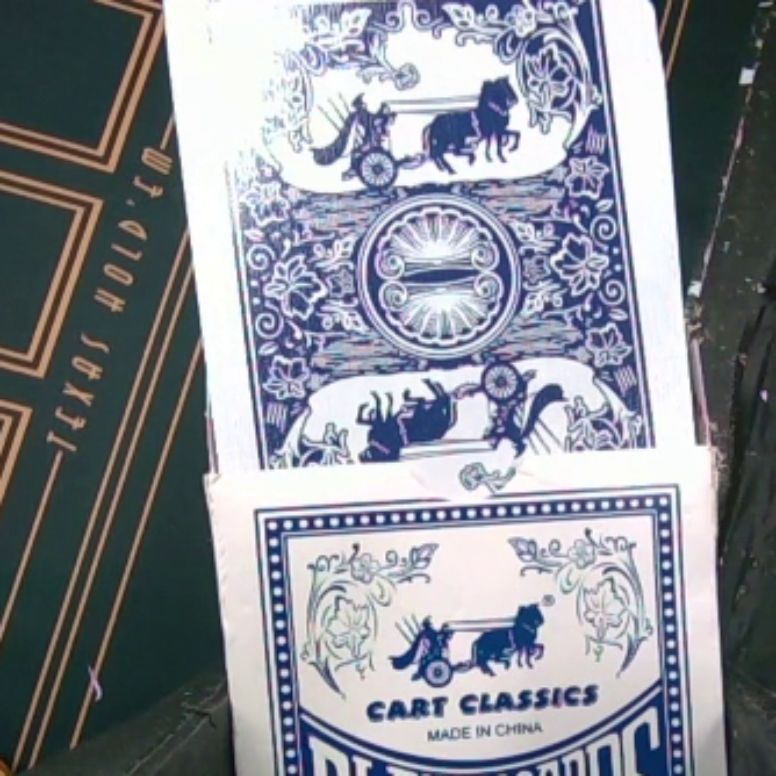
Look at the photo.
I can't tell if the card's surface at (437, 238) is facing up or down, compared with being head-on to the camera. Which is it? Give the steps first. Normal (right, down, forward): (-0.03, -0.23, -0.97)
Result: up
